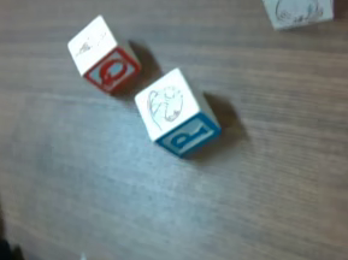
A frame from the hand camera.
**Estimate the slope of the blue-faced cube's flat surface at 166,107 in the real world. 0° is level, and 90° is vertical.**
1°

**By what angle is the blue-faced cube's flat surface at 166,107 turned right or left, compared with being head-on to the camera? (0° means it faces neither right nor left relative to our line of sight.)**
left by 30°

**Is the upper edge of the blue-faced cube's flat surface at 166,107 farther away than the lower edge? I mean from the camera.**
yes

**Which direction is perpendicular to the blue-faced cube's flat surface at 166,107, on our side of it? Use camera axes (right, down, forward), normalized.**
x=-0.44, y=-0.32, z=-0.84

